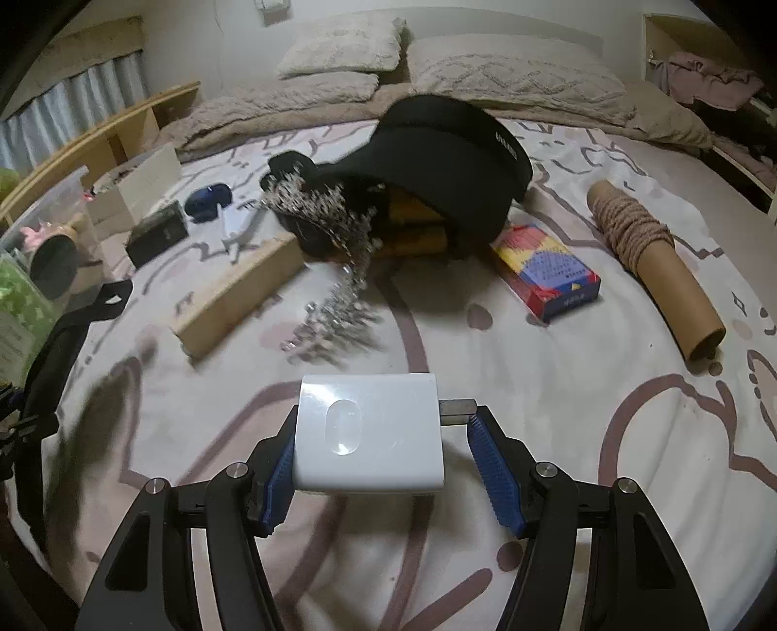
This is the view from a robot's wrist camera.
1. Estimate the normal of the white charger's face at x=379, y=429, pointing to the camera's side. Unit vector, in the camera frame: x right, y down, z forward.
(0.06, -0.69, -0.72)
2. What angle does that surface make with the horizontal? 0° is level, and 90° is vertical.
11 degrees.
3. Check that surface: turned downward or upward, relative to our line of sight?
Up.
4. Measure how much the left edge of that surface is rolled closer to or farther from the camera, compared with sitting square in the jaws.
Closer by 4 degrees.
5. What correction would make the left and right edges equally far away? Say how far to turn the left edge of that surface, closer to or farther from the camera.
Turn it farther from the camera by 2 degrees.
